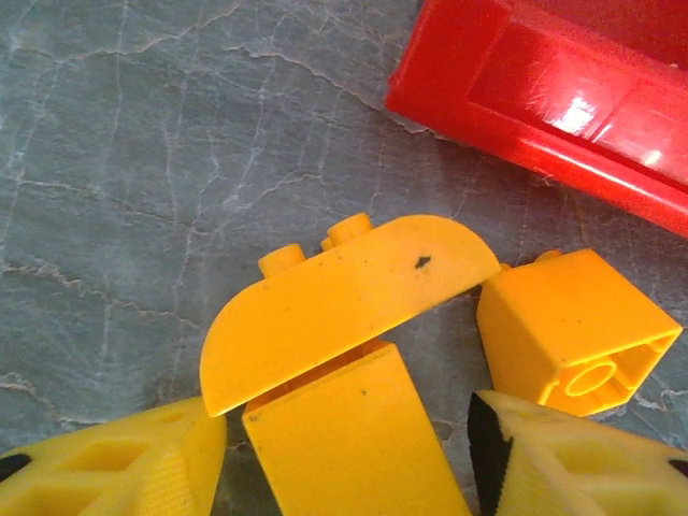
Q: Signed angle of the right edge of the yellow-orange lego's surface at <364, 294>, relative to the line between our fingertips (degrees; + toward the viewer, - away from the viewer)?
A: -7
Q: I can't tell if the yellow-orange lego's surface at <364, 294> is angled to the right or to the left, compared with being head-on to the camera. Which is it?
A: Right.
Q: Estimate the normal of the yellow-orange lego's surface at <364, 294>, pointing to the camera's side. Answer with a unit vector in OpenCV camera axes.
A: x=0.10, y=-0.21, z=-0.97
